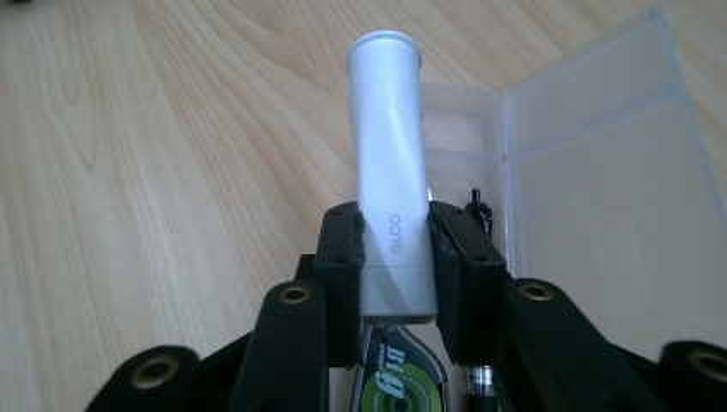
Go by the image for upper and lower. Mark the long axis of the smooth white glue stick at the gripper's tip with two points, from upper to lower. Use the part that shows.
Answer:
(382, 31) and (401, 322)
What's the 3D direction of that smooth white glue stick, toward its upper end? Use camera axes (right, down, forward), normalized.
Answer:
x=-0.04, y=-0.95, z=0.31
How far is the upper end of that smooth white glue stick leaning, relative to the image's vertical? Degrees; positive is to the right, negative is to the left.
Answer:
-4
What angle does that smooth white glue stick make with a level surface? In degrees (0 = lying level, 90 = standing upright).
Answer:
6 degrees.
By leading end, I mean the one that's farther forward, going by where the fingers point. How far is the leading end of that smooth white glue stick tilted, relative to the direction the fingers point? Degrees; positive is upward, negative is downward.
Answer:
54
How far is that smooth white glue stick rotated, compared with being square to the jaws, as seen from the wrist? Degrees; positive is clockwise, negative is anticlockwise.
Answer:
-3
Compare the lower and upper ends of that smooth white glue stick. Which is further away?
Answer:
Upper.
